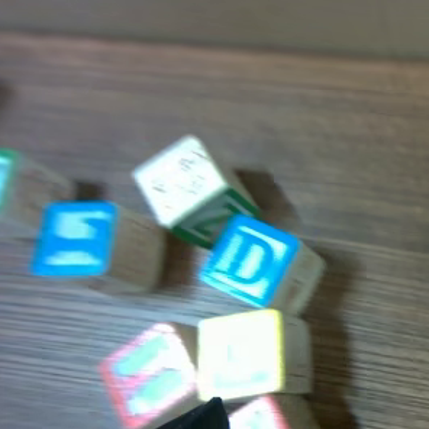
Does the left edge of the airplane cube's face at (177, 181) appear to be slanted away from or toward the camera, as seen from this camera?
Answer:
away
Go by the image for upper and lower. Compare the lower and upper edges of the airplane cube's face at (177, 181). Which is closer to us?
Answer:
lower
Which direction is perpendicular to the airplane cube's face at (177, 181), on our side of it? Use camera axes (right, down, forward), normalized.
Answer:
[-0.51, -0.33, -0.79]
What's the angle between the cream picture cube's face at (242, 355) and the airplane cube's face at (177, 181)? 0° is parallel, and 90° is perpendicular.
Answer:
2°
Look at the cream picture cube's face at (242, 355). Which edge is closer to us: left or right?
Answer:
right
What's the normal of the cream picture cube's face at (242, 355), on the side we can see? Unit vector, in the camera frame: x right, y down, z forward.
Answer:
[-0.48, -0.35, -0.80]
